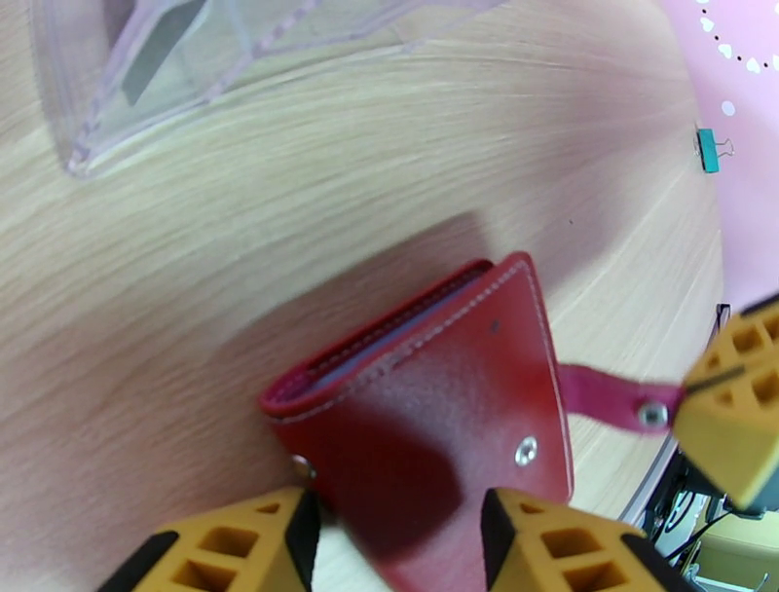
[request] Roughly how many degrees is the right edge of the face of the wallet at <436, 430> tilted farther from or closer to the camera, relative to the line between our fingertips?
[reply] 30 deg farther
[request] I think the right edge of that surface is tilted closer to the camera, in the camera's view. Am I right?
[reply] no
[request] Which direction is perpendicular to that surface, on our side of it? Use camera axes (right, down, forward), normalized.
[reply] [0.50, 0.06, -0.86]
